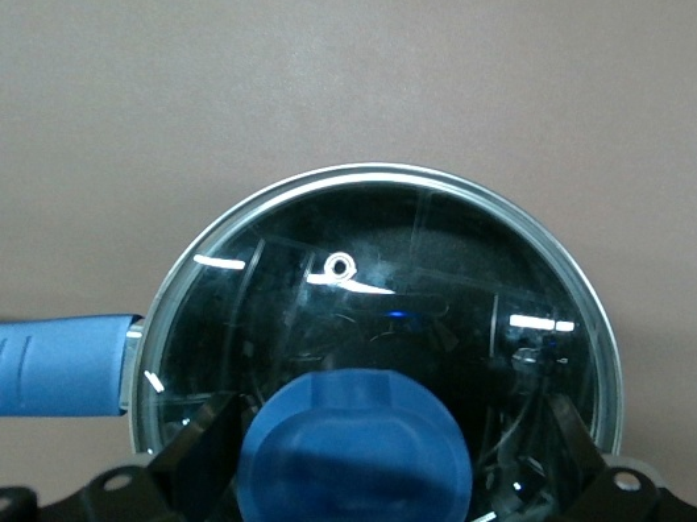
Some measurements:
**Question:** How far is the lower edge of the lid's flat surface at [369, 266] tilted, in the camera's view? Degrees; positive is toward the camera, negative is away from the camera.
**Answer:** -7

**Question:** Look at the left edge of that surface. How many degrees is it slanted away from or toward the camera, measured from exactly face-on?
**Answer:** 7° away from the camera.

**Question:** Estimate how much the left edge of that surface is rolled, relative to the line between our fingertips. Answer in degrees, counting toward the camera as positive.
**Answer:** 0

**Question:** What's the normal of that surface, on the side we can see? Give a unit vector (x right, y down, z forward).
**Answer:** x=-0.16, y=0.11, z=-0.98

